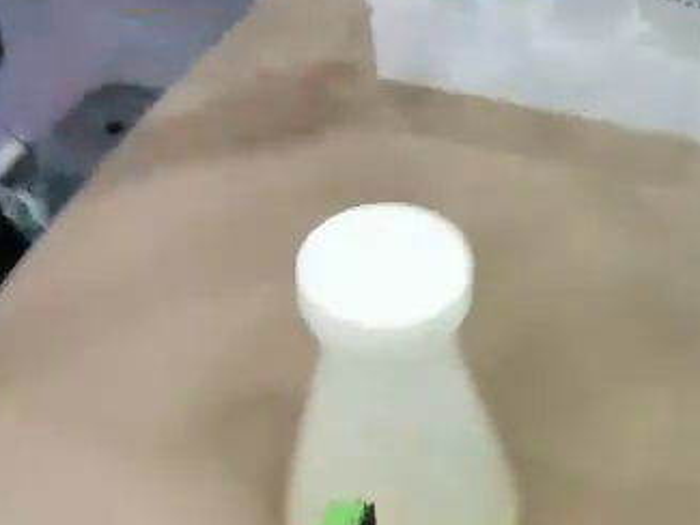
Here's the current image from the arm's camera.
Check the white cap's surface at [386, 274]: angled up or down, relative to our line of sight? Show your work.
Normal (right, down, forward): (-0.10, -0.71, -0.70)
Result: Up.

